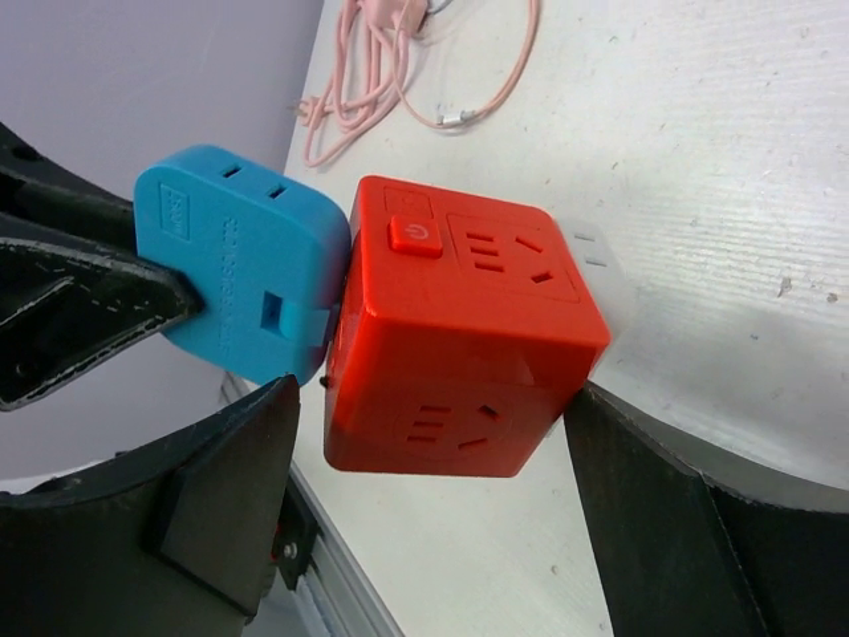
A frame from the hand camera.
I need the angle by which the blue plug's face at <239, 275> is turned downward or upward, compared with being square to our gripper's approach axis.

Up by 16°

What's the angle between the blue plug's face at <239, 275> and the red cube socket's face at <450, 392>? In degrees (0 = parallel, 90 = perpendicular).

23°

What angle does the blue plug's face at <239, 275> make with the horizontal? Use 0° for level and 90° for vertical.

54°

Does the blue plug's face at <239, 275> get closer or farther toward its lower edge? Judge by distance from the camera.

Farther

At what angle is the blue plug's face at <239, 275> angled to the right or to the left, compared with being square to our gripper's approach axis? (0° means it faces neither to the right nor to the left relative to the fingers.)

Left by 15°

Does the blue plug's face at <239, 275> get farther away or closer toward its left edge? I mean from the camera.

Farther away

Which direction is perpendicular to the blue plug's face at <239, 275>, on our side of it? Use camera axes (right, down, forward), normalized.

[-0.27, 0.53, -0.81]

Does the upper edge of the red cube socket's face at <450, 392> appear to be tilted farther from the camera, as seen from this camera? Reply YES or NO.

NO

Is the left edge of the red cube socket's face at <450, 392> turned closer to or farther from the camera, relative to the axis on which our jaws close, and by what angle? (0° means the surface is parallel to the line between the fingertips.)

Closer by 7°

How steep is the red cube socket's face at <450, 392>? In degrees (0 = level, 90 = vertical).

77°

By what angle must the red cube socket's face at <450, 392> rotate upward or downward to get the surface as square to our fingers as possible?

Turn it down by 7°

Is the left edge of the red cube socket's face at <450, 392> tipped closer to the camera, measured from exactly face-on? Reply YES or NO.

YES

